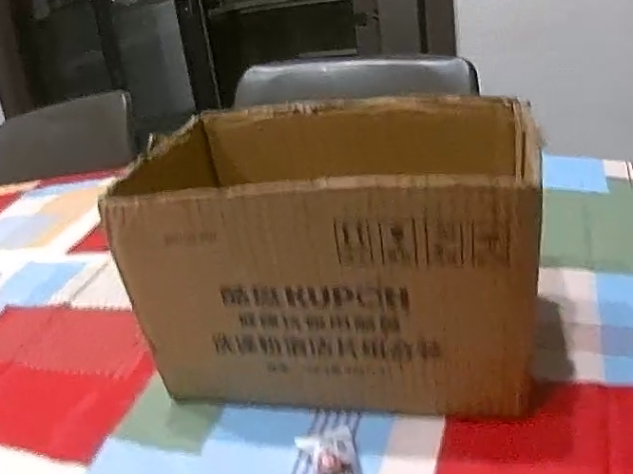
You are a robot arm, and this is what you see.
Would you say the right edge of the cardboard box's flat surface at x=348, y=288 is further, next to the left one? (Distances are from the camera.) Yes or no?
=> No.
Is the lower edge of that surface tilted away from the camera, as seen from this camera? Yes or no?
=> Yes.
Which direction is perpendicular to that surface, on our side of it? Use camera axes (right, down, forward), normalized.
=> x=-0.26, y=0.50, z=-0.82
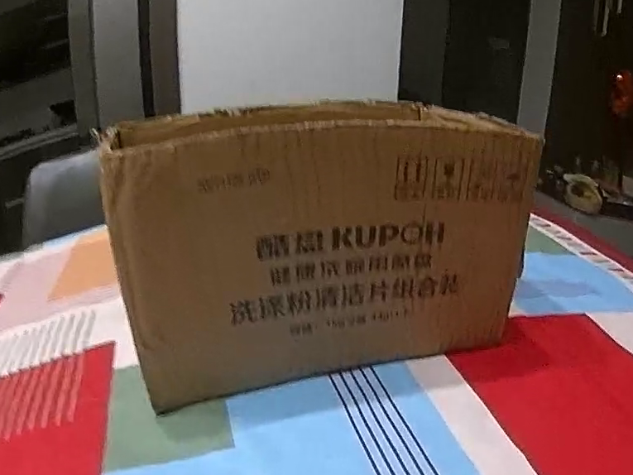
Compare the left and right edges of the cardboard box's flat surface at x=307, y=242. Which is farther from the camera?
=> Right.
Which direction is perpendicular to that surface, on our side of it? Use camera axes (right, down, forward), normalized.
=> x=0.30, y=0.34, z=-0.89
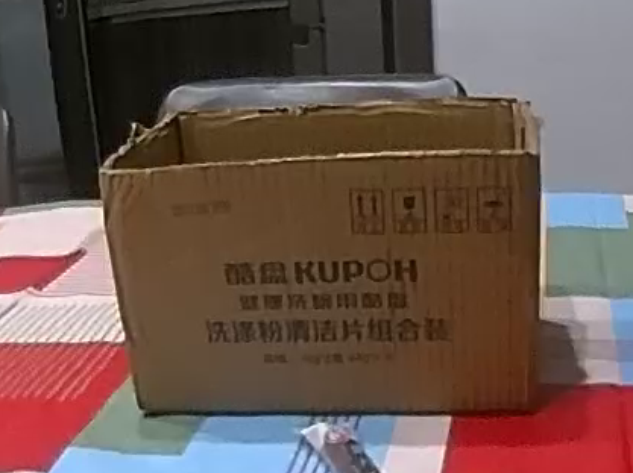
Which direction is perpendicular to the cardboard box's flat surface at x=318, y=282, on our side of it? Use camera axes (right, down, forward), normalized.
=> x=-0.16, y=0.35, z=-0.92
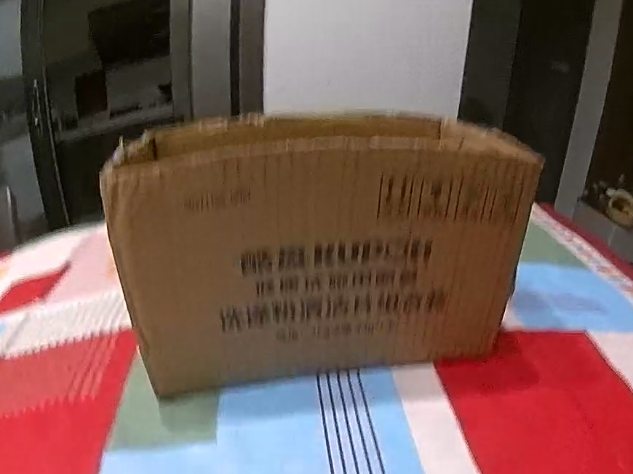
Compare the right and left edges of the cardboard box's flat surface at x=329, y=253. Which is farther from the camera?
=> Right.
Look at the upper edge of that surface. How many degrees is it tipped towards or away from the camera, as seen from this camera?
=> Towards by 25°.
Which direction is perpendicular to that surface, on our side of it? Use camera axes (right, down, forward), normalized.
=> x=0.14, y=0.39, z=-0.91
